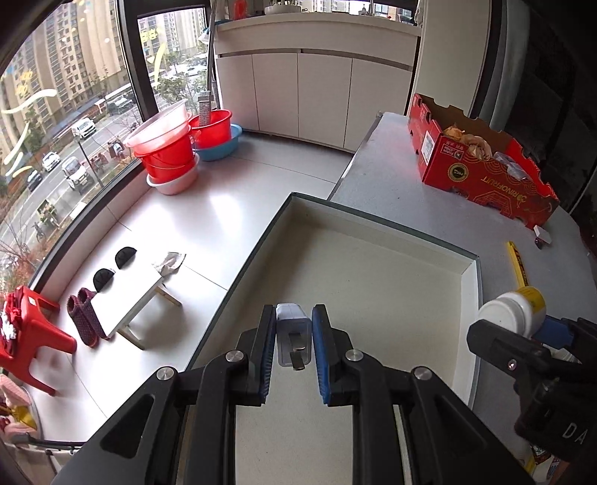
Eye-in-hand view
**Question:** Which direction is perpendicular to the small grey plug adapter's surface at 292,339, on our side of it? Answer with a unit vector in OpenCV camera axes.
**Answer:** [-0.06, 0.12, -0.99]

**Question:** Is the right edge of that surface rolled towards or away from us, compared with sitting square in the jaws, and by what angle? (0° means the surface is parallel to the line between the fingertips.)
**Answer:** towards by 5°

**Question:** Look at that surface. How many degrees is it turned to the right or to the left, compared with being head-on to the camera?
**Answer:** left by 6°

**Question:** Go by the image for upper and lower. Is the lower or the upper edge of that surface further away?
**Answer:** lower

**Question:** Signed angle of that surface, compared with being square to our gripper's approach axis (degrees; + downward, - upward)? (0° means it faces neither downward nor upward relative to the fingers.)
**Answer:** -5

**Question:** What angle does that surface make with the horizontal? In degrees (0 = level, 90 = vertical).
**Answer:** 45°

